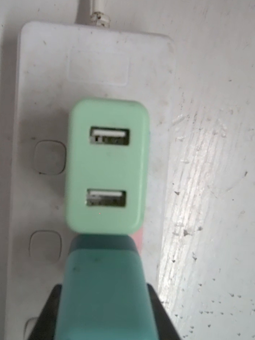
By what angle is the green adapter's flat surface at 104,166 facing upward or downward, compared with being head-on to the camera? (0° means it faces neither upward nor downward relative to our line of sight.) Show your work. Normal (right, down, forward): (0.19, 0.09, -0.98)
Result: down by 4 deg
